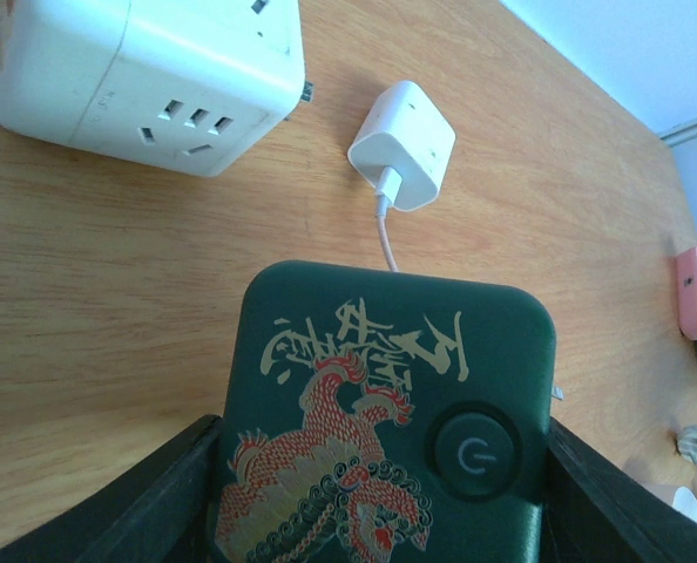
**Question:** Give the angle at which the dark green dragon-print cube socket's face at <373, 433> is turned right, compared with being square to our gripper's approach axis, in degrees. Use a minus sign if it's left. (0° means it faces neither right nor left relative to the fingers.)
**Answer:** -5

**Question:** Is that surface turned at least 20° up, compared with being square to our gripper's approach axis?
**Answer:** Yes.

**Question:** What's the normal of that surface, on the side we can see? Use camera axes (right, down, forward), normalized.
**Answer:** [-0.13, -0.17, -0.98]

